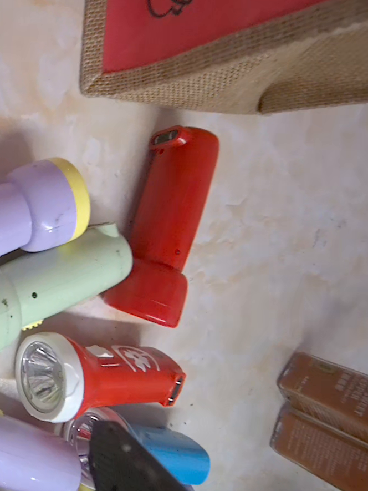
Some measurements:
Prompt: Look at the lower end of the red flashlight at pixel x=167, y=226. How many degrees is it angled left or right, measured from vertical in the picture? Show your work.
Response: Ends: lower x=145, y=319; upper x=191, y=127
Result: 13° left

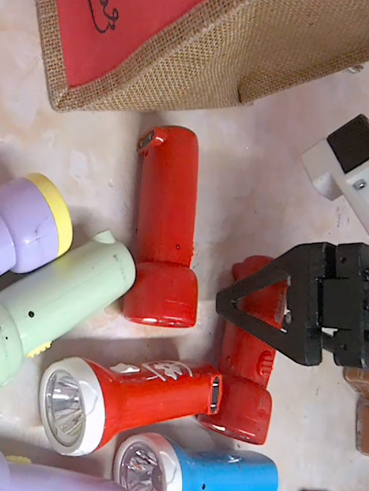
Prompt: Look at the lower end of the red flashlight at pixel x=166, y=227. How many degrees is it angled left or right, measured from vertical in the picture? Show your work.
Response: Ends: lower x=163, y=326; upper x=168, y=126
Result: 1° left

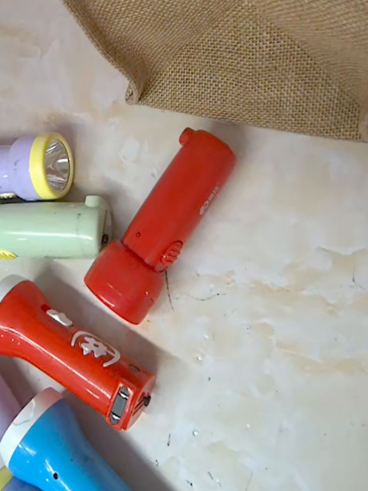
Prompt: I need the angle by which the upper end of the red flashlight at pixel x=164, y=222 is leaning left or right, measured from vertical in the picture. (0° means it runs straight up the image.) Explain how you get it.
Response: Ends: upper x=218, y=138; lower x=109, y=308
Result: 33° right

